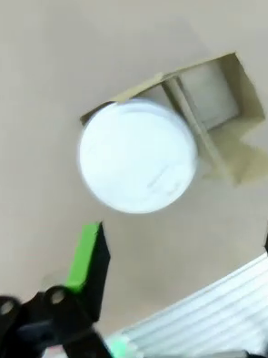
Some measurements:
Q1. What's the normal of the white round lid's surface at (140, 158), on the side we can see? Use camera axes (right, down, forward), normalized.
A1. (-0.04, 0.27, -0.96)

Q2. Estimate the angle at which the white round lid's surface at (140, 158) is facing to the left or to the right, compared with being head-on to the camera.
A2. To the left by 1 degree

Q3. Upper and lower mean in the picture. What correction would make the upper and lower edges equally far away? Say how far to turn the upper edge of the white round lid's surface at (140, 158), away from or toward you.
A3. Turn it away from me by 12 degrees

